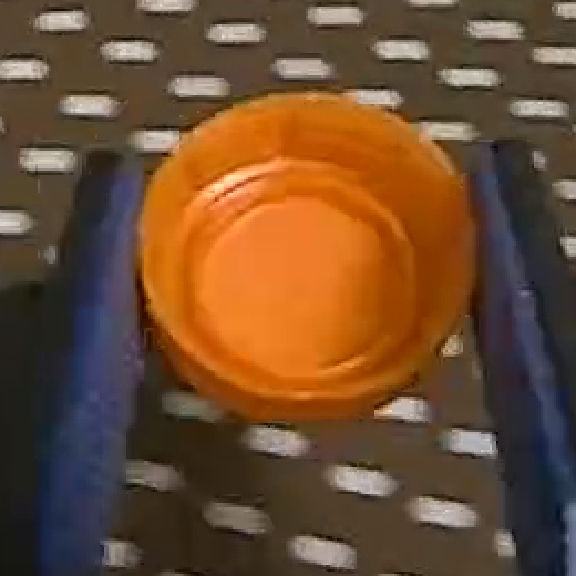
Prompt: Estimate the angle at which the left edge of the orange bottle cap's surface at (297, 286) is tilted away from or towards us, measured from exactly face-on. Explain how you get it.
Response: Normal (right, down, forward): x=0.06, y=-0.26, z=-0.96
Result: Towards by 4°.

